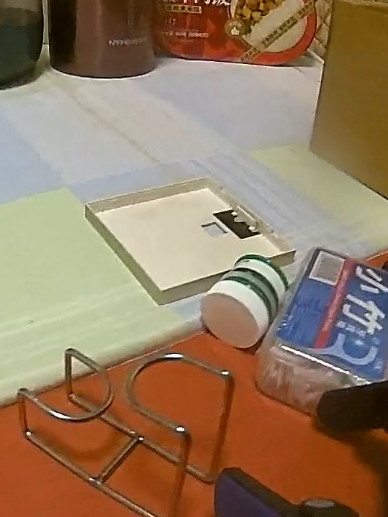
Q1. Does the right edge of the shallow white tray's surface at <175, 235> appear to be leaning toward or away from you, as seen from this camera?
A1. Away.

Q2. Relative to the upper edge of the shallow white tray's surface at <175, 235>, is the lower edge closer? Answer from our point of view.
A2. Yes.

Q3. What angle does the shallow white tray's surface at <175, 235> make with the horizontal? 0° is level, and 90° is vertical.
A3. 1 degree.

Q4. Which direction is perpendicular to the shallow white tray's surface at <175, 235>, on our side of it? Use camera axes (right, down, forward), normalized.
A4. [0.13, -0.79, -0.60]

